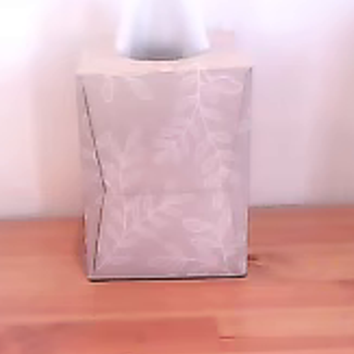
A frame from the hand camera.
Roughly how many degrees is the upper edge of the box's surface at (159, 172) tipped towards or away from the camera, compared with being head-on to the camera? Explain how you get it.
Normal (right, down, forward): x=0.01, y=0.31, z=-0.95
Result: 18 deg towards the camera

